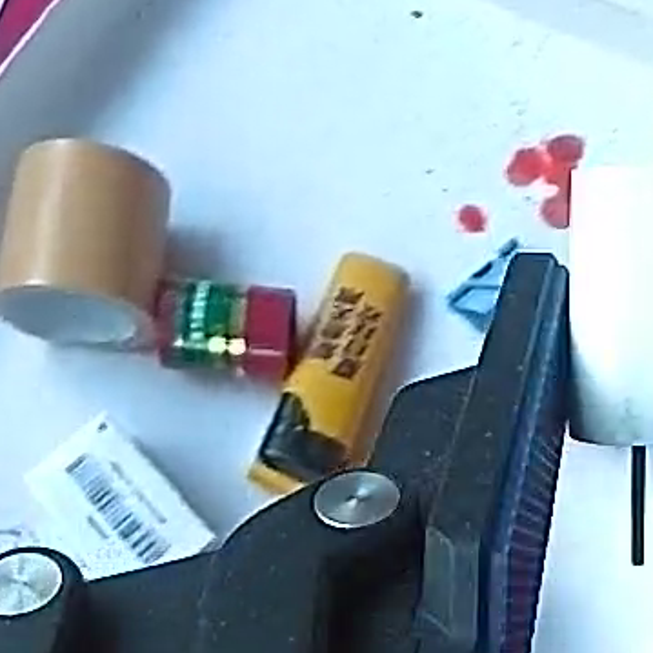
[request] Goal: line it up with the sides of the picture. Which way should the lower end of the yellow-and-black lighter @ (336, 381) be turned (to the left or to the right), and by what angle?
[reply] Turn it to the right by 24 deg
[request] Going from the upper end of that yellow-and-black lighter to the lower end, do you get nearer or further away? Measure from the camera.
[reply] Nearer
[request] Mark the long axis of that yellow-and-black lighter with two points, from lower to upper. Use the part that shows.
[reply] (285, 499) and (388, 264)
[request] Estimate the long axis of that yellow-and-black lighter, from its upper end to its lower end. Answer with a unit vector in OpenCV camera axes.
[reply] x=-0.38, y=0.77, z=-0.51
